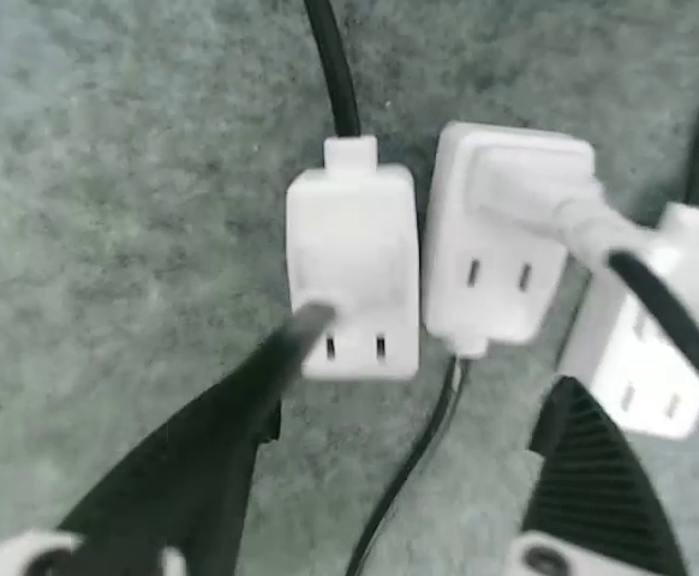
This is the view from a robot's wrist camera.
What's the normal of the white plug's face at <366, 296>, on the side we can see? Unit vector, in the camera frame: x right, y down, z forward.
x=-0.04, y=0.38, z=-0.93

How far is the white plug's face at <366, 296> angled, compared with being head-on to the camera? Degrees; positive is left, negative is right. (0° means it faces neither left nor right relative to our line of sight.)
1

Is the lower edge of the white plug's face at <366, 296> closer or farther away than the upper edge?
farther away

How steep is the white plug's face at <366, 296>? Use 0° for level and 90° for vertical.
4°

